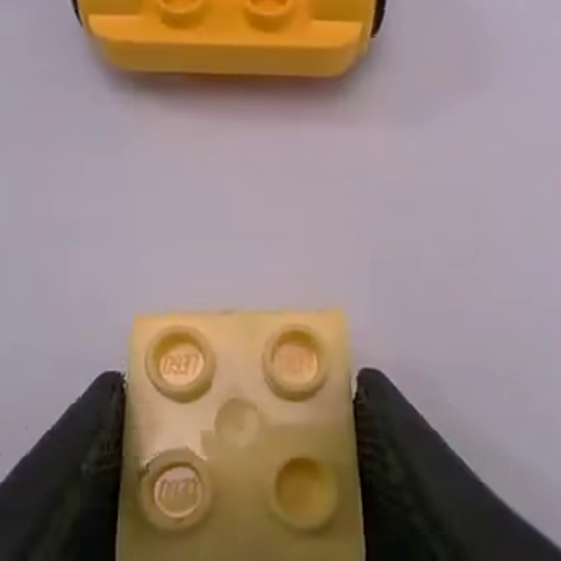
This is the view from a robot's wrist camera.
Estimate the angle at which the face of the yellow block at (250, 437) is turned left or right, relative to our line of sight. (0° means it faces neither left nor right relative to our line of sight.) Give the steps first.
Normal (right, down, forward): [0.05, -0.27, -0.96]
Result: Right by 1°.
